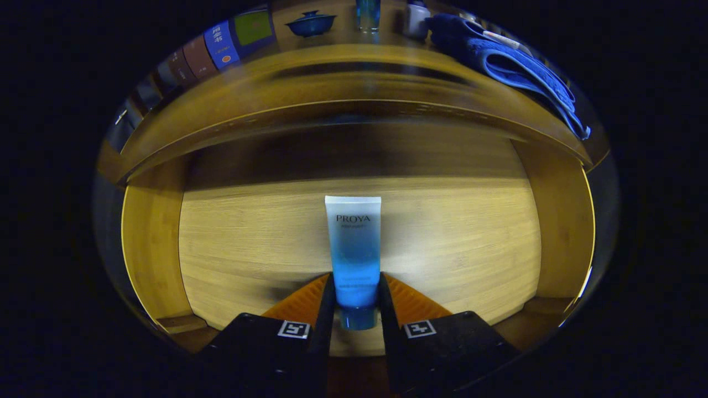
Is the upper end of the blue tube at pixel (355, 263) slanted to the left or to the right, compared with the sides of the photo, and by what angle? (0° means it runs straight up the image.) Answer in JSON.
{"direction": "left", "degrees": 3}
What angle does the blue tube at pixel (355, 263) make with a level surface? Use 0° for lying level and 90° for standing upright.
15°.
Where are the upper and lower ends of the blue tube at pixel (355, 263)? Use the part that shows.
(351, 195) and (359, 329)
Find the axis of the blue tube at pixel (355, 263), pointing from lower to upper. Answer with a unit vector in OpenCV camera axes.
(-0.04, -1.00, 0.01)
